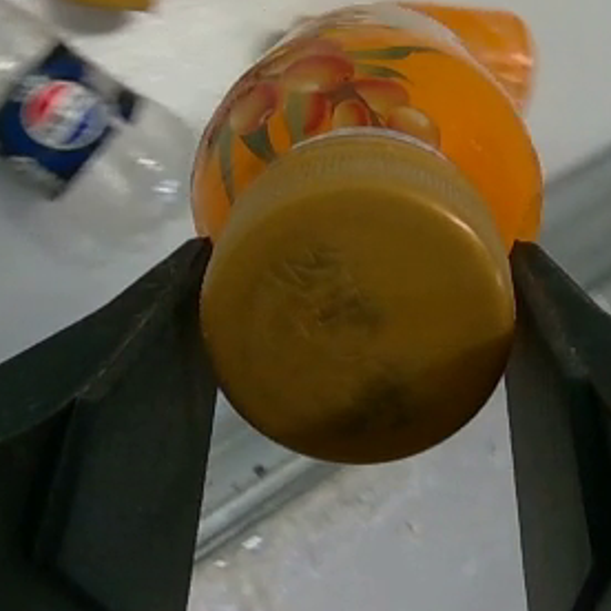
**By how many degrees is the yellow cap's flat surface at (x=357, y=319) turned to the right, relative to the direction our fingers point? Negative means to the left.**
4

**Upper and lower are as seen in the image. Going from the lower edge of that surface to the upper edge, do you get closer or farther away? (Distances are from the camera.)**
Closer.

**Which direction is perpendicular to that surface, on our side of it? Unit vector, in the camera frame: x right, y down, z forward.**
[-0.05, 0.41, -0.91]

